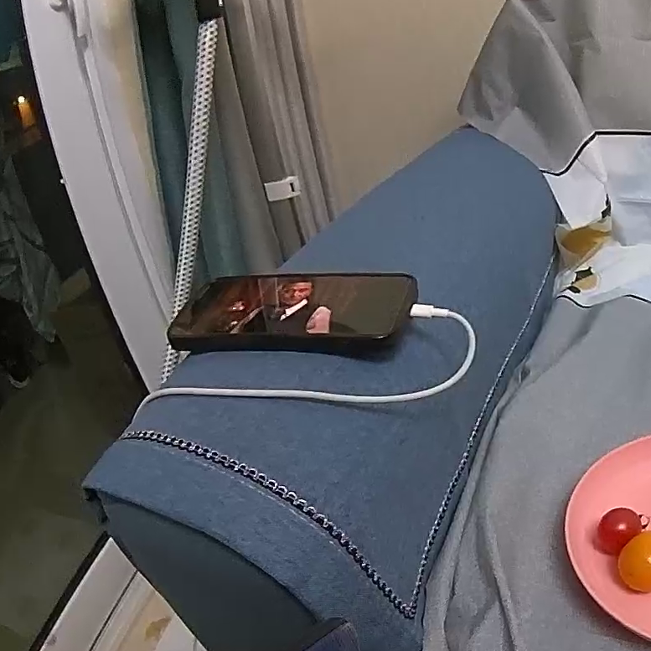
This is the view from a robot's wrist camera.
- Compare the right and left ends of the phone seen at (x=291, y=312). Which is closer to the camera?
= Right.
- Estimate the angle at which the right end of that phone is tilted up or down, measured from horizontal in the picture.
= Up by 3 degrees.
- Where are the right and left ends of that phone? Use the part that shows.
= (x=417, y=309) and (x=167, y=321)
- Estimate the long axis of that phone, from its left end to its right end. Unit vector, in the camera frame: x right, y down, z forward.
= x=0.96, y=-0.01, z=-0.29
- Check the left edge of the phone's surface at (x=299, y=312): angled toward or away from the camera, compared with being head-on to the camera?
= Away.
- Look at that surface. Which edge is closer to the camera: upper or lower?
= Lower.
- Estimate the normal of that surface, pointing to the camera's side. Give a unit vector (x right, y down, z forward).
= x=-0.18, y=-0.82, z=-0.55
